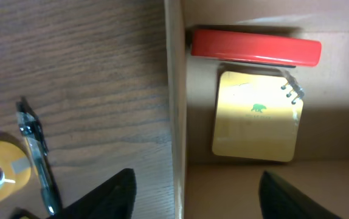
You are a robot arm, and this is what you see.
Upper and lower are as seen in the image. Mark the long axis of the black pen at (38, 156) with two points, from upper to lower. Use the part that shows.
(21, 99) and (55, 213)
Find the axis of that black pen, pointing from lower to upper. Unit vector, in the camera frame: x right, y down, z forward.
(-0.17, -0.98, -0.13)
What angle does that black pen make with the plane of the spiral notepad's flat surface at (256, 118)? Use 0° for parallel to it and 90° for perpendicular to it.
2 degrees
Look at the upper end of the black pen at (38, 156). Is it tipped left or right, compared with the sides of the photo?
left
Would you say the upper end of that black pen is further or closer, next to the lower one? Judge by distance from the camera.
closer
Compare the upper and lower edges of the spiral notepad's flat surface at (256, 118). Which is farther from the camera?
the lower edge
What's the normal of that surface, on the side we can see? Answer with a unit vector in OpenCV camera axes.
(-0.12, 0.19, -0.97)
